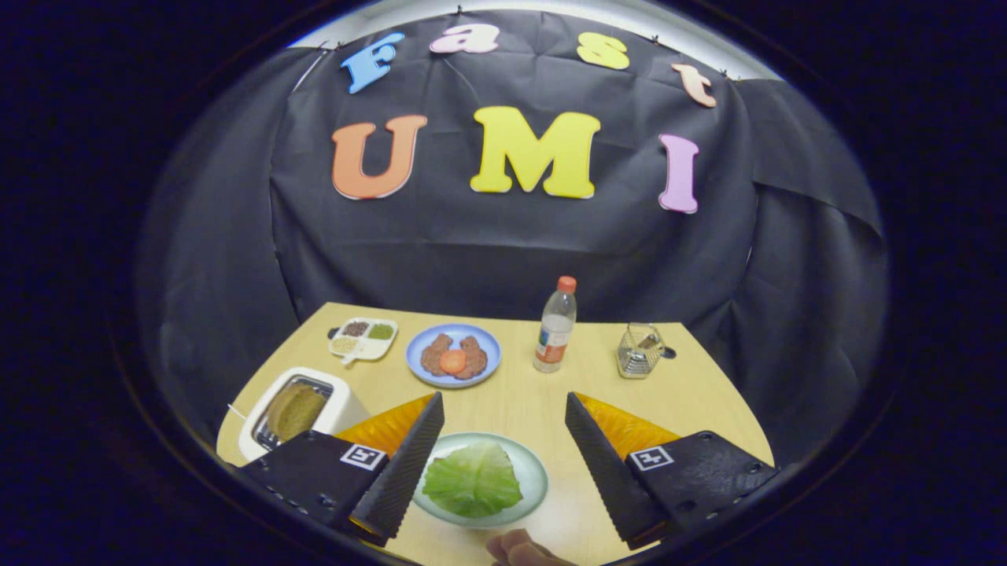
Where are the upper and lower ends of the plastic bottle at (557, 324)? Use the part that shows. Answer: (568, 276) and (544, 372)
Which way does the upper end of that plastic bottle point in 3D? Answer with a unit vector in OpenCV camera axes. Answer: (0.11, -0.94, -0.32)
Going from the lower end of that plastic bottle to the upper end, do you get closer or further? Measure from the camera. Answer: closer
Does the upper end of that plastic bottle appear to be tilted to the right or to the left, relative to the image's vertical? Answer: right
